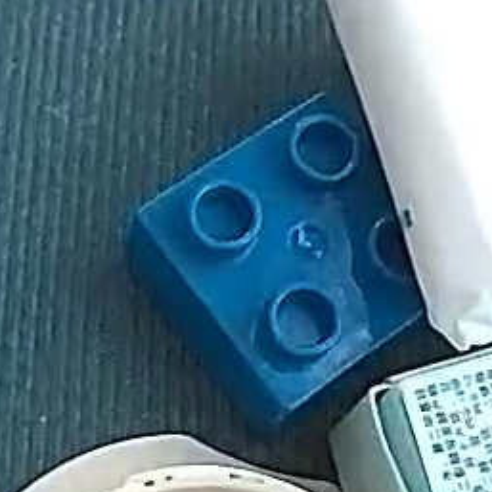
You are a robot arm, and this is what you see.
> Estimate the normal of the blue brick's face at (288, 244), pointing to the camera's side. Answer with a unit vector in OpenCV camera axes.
[0.07, -0.34, -0.94]
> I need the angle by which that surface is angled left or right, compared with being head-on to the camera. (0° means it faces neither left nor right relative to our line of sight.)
7 degrees right
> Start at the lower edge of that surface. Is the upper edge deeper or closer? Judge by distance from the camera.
deeper
